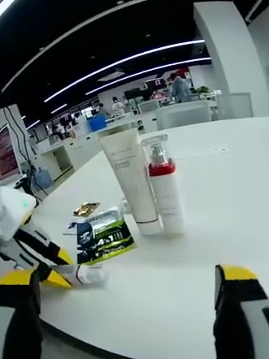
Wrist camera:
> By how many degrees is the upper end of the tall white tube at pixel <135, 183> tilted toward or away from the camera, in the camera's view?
24 degrees toward
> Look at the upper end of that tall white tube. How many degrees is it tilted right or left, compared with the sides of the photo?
19 degrees left
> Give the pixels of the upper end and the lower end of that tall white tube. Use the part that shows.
<116, 132> and <152, 235>
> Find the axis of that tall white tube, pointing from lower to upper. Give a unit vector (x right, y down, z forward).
[-0.31, -0.89, -0.34]
